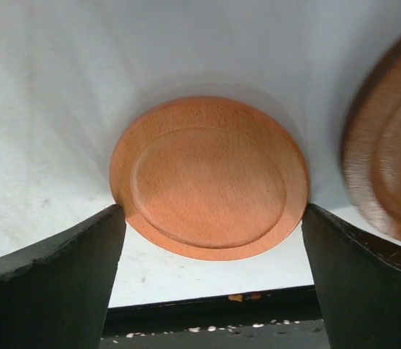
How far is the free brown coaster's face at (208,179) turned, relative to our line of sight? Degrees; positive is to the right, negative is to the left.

-7

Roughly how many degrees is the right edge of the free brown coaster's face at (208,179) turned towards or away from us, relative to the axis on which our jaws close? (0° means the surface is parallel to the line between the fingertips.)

Towards by 4°.

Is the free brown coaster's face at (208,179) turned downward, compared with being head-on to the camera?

Yes.

